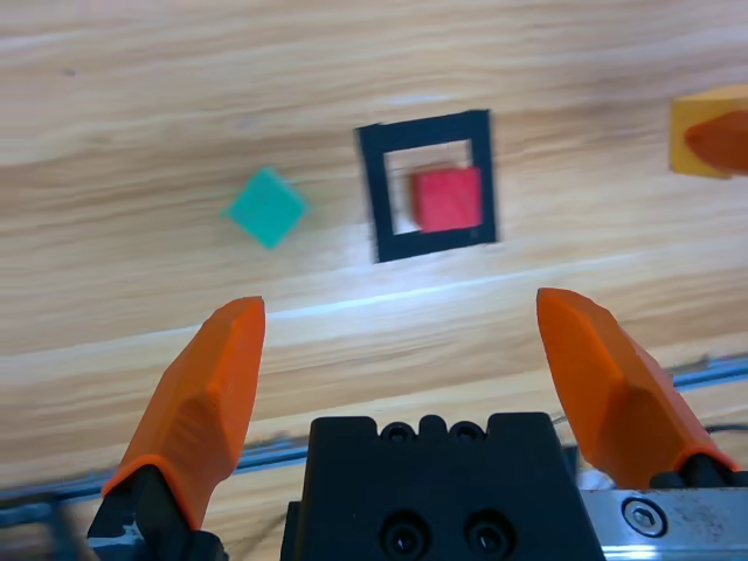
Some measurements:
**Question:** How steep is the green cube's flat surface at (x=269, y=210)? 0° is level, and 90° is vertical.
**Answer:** 1°

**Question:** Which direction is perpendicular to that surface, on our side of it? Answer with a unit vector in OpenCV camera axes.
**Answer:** x=0.11, y=0.24, z=-0.96

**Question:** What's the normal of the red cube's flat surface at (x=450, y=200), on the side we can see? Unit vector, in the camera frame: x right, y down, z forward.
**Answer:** x=0.13, y=0.31, z=-0.94

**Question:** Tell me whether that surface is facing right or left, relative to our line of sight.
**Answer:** right

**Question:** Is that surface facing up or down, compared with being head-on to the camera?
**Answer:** down

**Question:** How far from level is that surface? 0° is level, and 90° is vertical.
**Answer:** 4°

